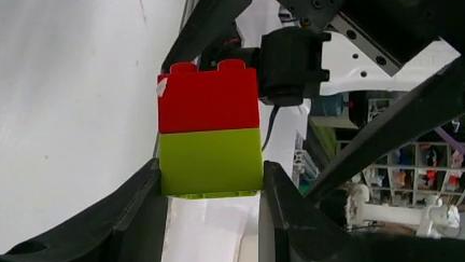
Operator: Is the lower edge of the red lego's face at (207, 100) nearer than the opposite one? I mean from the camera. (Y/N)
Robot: Y
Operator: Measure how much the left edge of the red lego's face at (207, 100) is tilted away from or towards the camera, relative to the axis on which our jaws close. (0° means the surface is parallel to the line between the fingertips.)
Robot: 2° away
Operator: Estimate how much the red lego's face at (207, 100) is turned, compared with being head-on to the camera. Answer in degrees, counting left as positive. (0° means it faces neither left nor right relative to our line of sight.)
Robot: 4
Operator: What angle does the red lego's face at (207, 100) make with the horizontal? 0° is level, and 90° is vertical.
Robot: 68°
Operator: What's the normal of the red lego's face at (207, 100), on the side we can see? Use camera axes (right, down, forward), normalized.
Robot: [-0.01, -0.20, -0.98]
